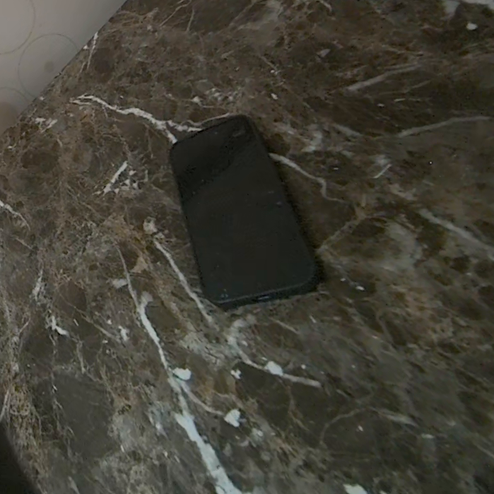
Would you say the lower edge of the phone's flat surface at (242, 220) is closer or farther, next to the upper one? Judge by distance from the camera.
Closer
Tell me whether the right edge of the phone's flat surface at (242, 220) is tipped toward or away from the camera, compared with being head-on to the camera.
Toward
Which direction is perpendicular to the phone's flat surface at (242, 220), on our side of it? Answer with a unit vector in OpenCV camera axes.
x=-0.39, y=-0.45, z=-0.80
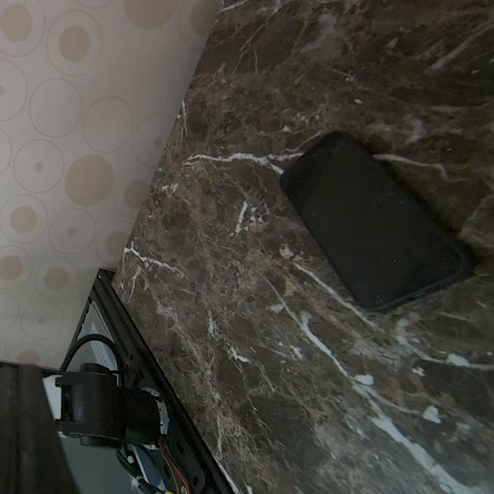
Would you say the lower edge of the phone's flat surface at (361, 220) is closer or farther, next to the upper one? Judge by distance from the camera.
Closer
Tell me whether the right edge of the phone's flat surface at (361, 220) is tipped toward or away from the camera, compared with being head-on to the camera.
Toward
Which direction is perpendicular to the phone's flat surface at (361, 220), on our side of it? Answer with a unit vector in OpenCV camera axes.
x=-0.68, y=-0.17, z=-0.71
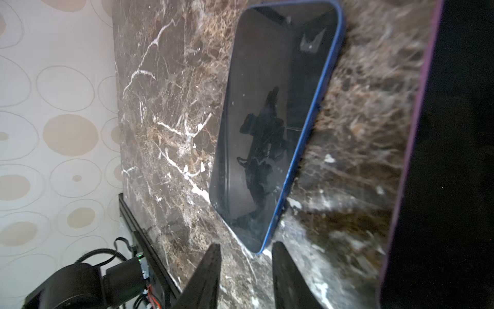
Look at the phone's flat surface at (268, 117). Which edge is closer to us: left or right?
Right
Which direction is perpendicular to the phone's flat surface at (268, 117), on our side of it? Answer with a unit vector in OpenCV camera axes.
x=-0.71, y=0.08, z=-0.69
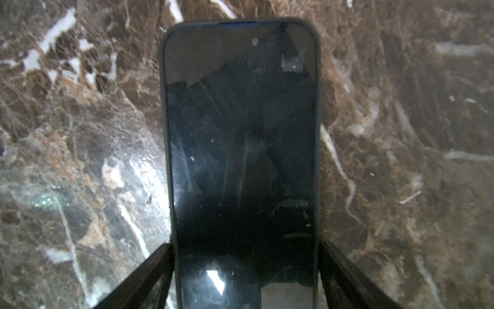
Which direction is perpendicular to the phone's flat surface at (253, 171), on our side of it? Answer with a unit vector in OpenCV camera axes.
x=-0.01, y=0.11, z=-0.99
